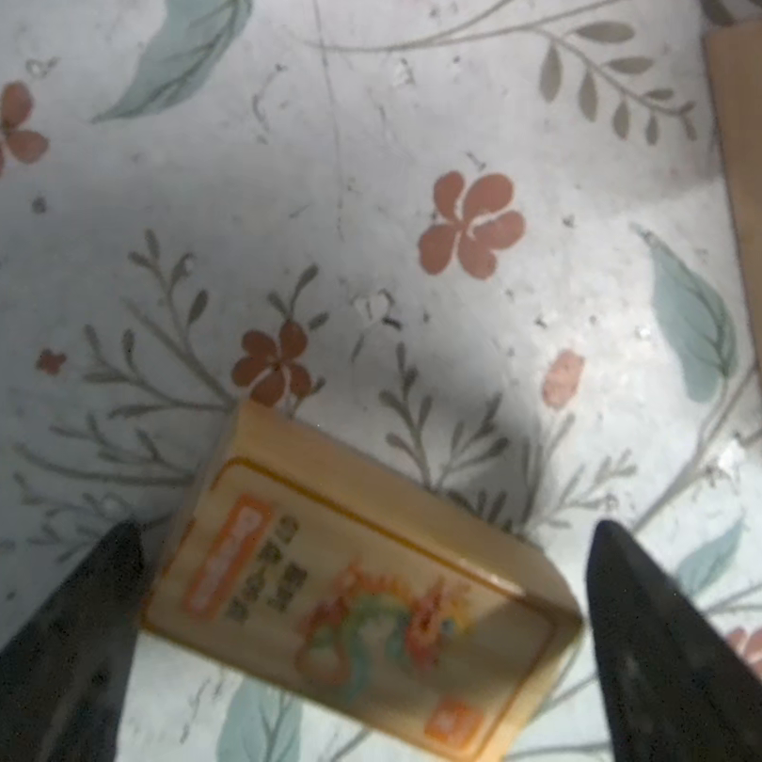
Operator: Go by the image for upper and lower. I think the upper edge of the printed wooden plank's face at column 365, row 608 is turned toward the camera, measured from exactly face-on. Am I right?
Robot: yep
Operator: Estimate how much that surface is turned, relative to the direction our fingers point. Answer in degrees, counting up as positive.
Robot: 19
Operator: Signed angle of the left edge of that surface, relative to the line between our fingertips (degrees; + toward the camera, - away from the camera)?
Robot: 4
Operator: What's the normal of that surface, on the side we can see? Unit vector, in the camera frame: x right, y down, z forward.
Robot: x=0.10, y=0.39, z=-0.92
